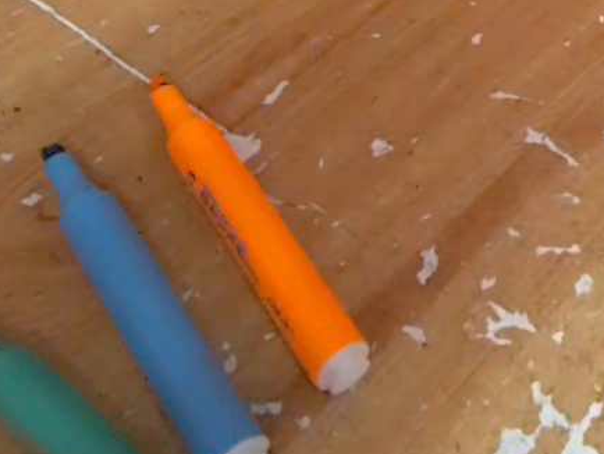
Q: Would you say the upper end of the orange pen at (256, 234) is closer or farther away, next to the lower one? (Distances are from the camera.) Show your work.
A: Ends: upper (155, 81); lower (354, 384)
Axis, lower to upper (right, down, forward): (-0.51, -0.72, 0.47)
Result: Farther away
